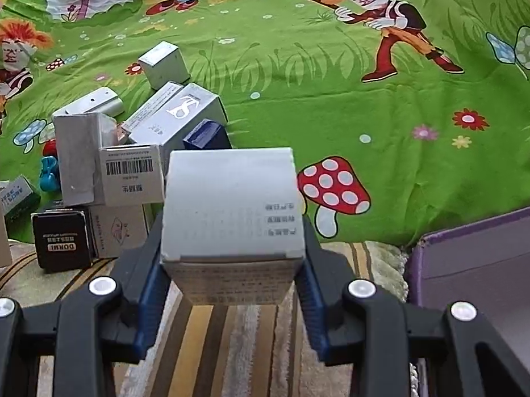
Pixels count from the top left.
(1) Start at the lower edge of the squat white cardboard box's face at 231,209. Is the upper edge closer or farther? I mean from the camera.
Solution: farther
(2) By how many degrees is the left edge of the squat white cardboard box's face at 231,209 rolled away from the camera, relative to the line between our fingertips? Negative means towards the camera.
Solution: 5
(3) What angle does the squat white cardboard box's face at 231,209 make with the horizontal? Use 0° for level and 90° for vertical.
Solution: 10°
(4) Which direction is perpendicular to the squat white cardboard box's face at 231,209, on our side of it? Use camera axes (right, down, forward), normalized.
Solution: (-0.01, -0.46, -0.89)
